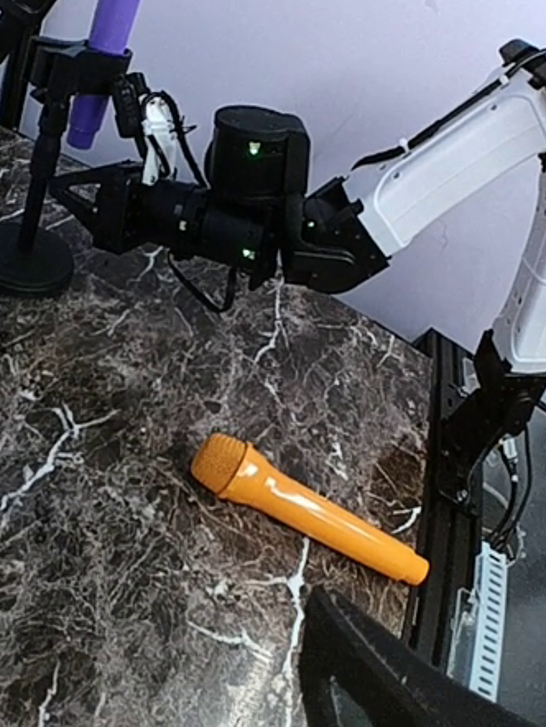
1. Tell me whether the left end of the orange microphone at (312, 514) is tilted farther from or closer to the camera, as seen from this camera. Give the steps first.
Ends: left (199, 450); right (425, 577)
Axis, right to left (right, down, forward): x=-0.83, y=-0.50, z=-0.24
Result: closer
